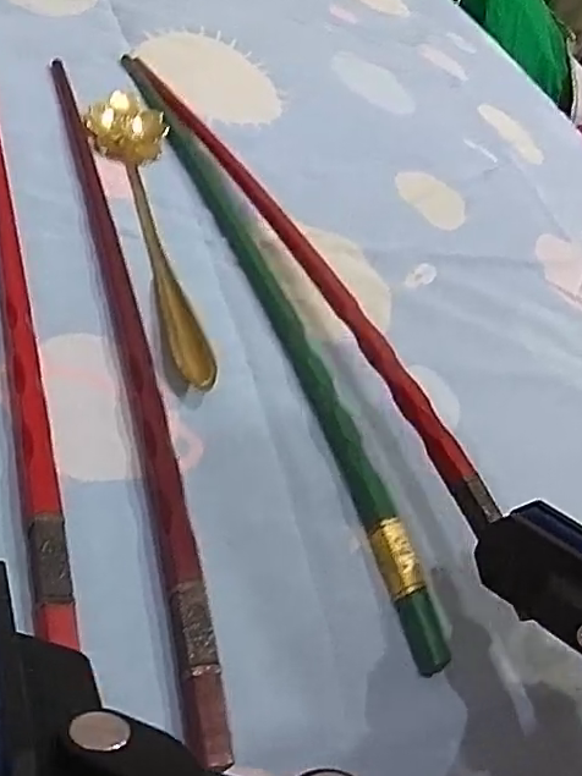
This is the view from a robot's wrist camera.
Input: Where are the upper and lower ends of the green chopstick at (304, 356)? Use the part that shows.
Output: (129, 58) and (436, 674)
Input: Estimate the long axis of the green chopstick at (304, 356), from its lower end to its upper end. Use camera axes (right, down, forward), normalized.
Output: x=-0.40, y=-0.81, z=0.43
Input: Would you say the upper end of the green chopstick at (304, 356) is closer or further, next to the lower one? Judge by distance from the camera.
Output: further
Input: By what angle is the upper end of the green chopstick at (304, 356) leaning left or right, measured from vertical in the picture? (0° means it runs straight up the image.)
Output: 26° left
